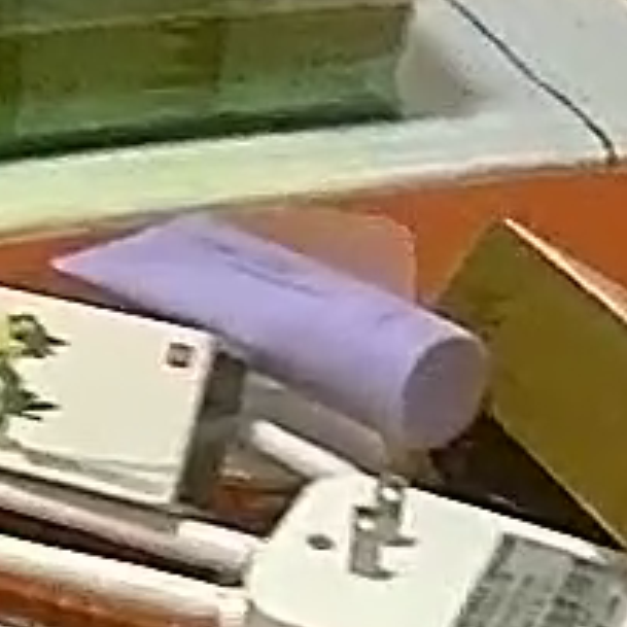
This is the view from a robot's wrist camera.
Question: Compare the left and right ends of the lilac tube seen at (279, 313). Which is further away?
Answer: the left end

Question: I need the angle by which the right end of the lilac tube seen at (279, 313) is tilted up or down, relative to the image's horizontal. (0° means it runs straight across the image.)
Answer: 24° down

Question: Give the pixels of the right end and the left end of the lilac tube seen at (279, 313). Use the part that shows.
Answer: (479, 406) and (76, 224)

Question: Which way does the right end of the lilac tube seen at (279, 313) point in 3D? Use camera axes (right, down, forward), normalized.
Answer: x=0.66, y=0.30, z=-0.68

